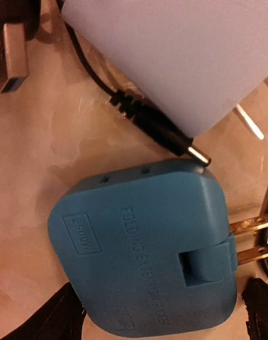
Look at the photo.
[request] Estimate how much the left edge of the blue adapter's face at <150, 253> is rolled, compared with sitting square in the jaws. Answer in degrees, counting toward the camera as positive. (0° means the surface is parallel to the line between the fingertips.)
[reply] -3
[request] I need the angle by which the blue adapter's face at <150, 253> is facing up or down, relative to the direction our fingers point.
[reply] 11° up.
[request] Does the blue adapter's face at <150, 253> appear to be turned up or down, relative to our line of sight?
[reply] Down.
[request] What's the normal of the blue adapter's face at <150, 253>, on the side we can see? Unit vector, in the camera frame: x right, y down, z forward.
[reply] [-0.15, 0.25, -0.96]
